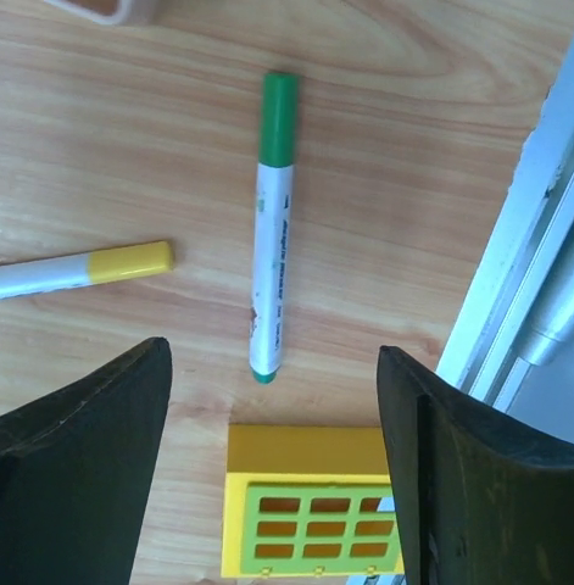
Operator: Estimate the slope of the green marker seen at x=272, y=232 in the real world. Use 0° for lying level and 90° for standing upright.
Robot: 2°
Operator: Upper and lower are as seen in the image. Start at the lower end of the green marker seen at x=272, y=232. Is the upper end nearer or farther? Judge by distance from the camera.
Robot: nearer
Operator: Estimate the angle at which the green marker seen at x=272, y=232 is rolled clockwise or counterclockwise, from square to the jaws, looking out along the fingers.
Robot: 5° CW
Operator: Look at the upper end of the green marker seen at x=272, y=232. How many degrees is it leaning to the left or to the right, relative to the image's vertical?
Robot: 3° right
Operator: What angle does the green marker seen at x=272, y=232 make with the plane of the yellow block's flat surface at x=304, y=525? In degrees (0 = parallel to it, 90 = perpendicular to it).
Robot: 0°
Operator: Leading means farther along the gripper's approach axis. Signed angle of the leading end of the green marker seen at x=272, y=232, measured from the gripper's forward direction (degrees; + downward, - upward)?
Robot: -63
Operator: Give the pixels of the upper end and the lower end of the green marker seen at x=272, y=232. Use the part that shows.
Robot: x=281, y=72 and x=263, y=383
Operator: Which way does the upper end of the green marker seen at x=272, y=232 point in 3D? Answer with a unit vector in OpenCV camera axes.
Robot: [0.07, -0.91, -0.41]
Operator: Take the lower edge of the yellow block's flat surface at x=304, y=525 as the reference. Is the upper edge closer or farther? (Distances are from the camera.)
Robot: closer
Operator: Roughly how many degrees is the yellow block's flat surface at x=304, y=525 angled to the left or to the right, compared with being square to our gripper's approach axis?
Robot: 7° right
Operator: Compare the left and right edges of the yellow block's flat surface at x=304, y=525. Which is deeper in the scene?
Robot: right
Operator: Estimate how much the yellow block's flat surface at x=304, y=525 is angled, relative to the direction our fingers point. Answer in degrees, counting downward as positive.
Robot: -26
